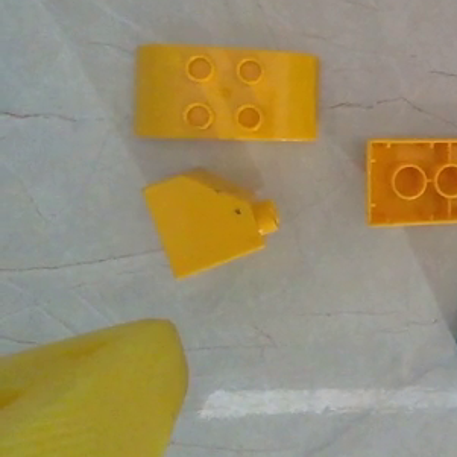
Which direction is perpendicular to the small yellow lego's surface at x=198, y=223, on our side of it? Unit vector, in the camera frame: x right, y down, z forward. [-0.08, 0.16, -0.98]
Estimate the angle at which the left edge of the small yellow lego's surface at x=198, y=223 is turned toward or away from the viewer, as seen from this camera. 7 degrees away
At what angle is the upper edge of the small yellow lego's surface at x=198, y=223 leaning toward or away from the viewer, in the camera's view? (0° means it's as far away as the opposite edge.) 9 degrees toward
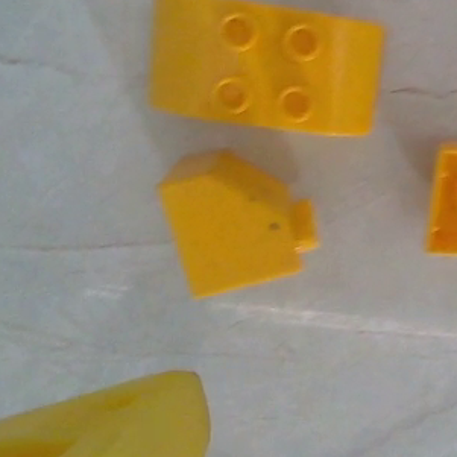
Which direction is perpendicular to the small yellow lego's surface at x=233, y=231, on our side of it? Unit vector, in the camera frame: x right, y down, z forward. [-0.09, 0.32, -0.94]
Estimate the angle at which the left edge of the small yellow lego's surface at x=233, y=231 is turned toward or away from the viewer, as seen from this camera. 5 degrees away
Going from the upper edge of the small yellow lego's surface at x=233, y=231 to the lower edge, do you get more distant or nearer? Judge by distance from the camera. more distant
